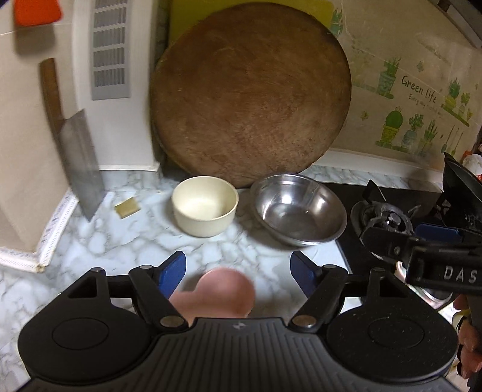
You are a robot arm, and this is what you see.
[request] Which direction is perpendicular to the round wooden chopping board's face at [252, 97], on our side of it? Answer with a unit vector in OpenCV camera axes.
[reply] (0.20, 0.68, -0.70)
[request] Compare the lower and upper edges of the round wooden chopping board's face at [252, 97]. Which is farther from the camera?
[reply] lower
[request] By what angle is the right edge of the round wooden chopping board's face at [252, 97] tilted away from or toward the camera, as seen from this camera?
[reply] 15° away
